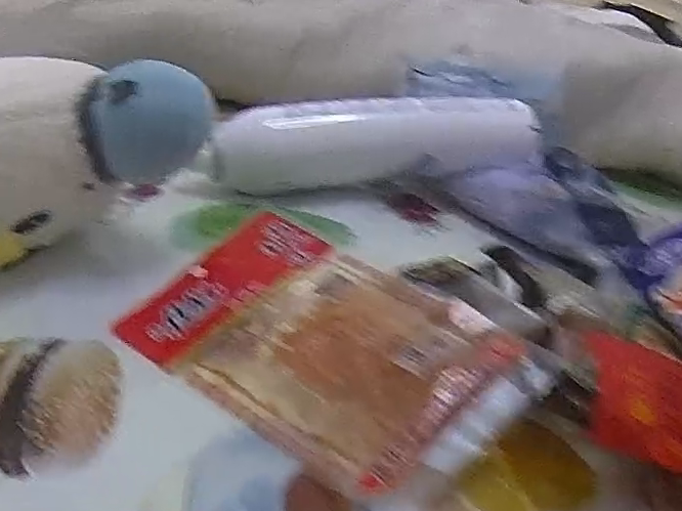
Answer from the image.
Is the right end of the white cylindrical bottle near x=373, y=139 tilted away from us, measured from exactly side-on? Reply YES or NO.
YES
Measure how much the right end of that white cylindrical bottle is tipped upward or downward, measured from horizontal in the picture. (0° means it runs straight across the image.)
upward by 6°
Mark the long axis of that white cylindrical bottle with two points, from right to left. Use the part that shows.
x=539, y=131 and x=208, y=163
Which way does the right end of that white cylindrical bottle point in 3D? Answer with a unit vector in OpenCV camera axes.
[0.94, -0.15, 0.29]
